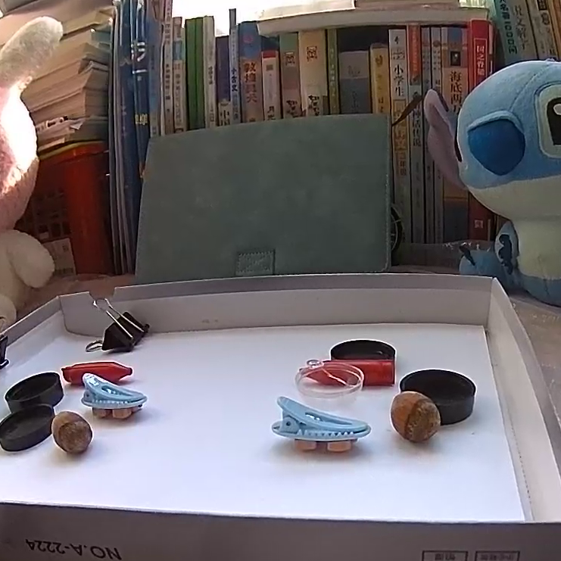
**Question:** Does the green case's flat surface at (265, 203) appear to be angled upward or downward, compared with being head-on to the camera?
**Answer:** Upward

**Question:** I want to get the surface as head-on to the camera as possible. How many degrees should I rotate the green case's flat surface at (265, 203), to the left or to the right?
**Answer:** Turn it to the right by 15°

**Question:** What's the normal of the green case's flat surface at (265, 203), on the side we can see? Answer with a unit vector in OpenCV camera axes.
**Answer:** [-0.22, -0.23, -0.95]

